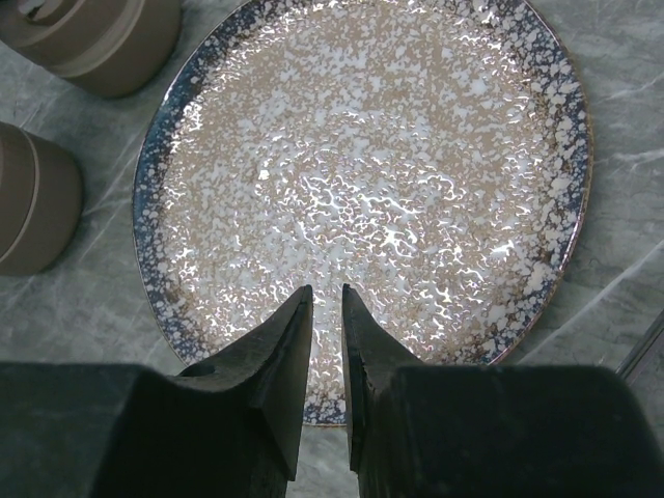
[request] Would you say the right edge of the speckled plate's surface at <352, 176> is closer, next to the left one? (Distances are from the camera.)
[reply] Yes.
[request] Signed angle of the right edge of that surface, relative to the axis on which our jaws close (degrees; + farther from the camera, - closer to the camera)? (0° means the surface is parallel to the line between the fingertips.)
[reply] -20
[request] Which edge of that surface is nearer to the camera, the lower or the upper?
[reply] The lower edge.
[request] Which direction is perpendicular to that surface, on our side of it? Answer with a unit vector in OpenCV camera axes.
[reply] (-0.37, -0.16, -0.92)
